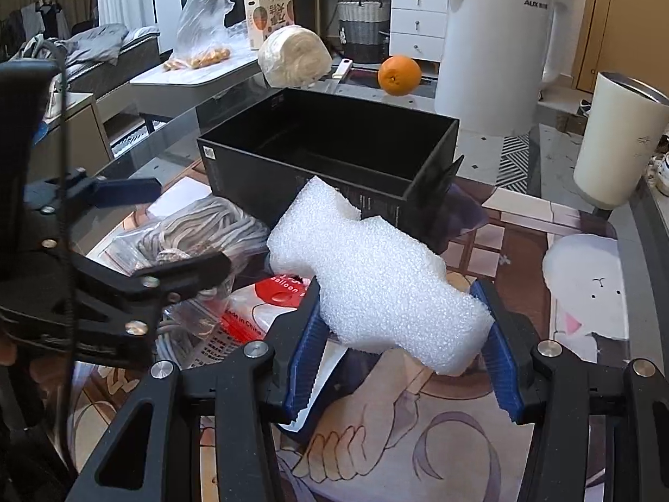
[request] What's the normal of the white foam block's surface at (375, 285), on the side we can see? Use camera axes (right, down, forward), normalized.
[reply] [-0.60, -0.37, -0.71]
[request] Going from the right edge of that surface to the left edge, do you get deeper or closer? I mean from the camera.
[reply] deeper
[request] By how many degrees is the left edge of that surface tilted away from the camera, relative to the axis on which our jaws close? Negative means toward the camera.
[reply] 27
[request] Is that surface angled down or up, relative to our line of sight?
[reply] up
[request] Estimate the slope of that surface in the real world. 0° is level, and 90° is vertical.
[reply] 35 degrees
